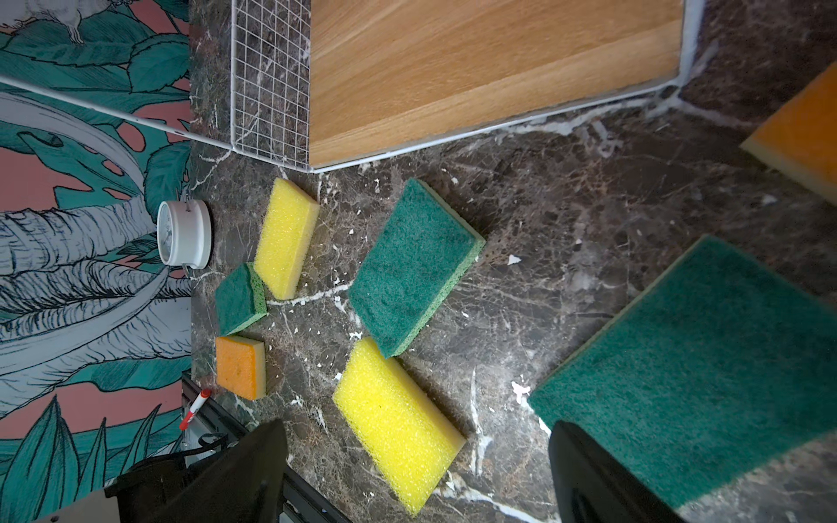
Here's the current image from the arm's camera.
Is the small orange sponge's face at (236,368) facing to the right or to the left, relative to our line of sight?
left
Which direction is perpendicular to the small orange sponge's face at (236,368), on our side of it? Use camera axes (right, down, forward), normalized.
[-0.58, -0.02, -0.82]
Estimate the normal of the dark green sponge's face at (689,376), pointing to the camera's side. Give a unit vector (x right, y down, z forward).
[-0.60, 0.00, -0.80]
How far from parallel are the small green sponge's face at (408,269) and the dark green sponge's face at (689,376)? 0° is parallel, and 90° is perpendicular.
0°
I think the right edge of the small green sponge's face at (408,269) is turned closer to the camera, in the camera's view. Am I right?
yes
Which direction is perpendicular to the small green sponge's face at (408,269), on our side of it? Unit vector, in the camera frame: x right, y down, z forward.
[-0.59, -0.01, -0.80]
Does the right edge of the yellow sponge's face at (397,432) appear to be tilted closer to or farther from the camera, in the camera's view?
closer
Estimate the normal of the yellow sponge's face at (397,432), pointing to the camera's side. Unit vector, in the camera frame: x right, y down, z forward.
[-0.60, -0.01, -0.80]
